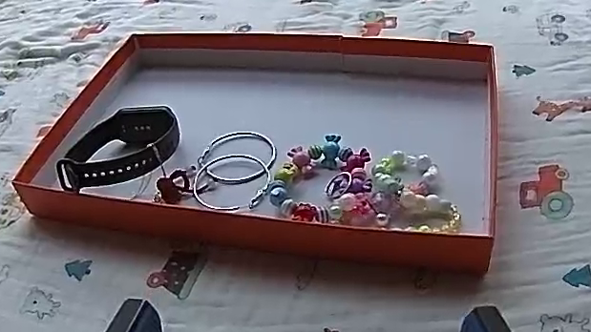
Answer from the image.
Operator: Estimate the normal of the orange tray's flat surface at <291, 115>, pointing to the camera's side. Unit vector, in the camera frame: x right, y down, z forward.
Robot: x=-0.12, y=-0.74, z=-0.66
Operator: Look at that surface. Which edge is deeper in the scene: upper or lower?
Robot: the upper edge
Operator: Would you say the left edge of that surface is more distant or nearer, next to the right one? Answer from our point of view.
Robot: more distant
